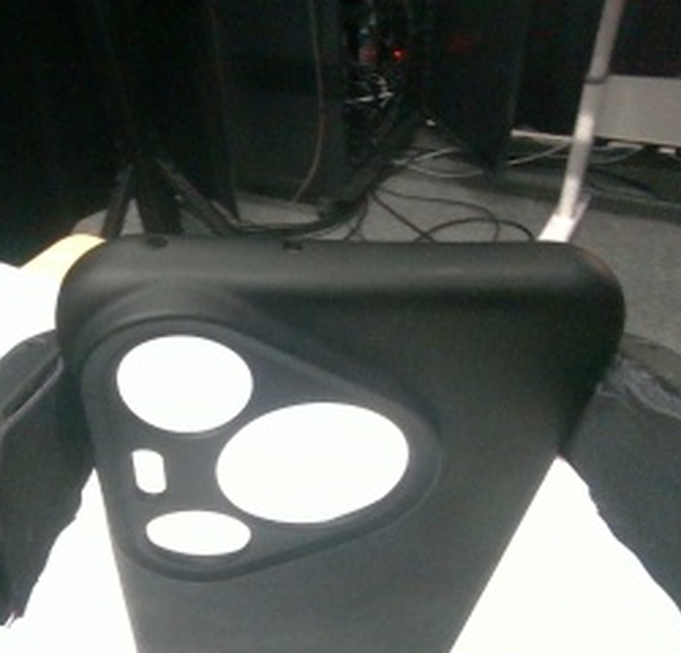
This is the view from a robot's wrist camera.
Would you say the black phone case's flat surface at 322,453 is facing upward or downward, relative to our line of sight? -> Downward
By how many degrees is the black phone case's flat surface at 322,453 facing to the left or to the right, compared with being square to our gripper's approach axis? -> 3° to the right
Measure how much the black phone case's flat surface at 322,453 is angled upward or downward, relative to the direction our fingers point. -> 12° downward
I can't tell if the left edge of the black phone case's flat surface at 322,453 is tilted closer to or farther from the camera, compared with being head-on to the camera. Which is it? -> Closer to the camera
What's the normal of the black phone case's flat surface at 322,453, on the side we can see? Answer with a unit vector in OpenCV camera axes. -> x=0.15, y=0.51, z=-0.85
